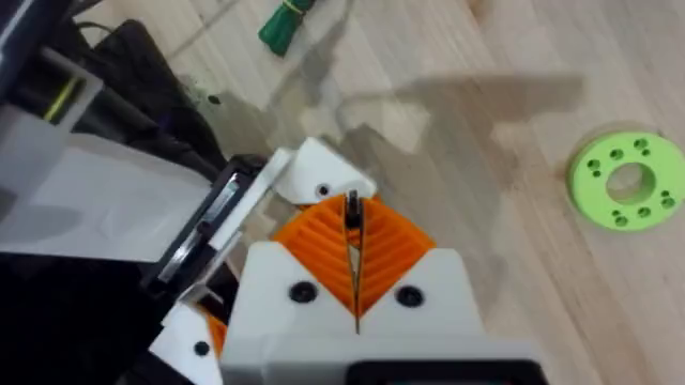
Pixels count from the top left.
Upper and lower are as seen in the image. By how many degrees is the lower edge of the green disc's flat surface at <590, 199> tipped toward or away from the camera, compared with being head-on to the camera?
away by 15°
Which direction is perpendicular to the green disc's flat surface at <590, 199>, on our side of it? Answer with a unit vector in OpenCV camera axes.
(-0.22, 0.24, -0.95)
